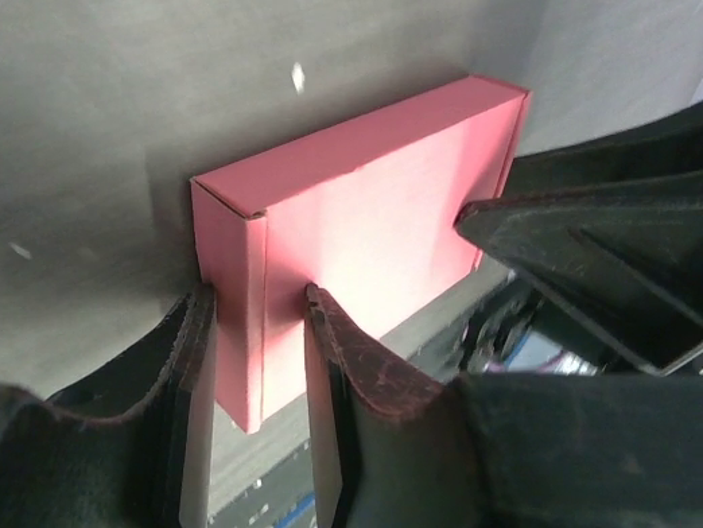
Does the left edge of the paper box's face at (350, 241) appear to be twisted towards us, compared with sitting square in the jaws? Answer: yes
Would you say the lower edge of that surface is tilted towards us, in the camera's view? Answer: no
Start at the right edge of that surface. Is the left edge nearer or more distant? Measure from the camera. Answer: nearer
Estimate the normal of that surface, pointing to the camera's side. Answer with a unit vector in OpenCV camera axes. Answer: [0.73, 0.48, -0.48]
